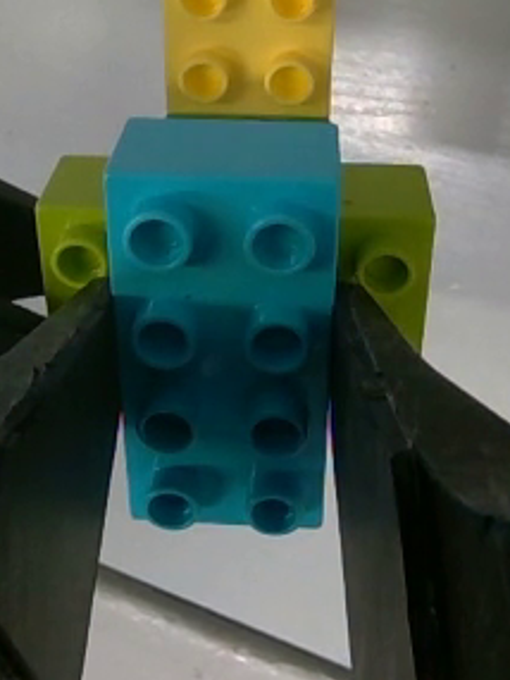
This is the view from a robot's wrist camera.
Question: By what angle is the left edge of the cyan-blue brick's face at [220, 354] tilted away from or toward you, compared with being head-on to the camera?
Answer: 5 degrees away.

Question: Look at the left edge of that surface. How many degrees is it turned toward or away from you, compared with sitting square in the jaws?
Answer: 1 degree away.

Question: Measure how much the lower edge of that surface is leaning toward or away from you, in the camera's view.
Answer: 35 degrees away.

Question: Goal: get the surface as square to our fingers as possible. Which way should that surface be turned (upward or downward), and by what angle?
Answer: Turn it 25 degrees down.

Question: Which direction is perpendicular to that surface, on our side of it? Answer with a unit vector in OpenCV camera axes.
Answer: x=-0.04, y=0.56, z=-0.83

